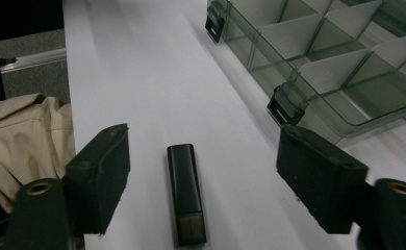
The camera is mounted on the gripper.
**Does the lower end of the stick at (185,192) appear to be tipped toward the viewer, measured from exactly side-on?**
Yes.

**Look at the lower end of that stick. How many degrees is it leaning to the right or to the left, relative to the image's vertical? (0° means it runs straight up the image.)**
Right by 7°.

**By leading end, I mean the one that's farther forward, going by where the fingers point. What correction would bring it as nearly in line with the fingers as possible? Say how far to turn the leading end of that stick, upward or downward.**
Turn it down by 39°.

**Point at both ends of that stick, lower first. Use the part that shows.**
(193,245) and (179,144)

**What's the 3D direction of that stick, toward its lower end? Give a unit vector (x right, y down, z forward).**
x=0.17, y=0.83, z=-0.53

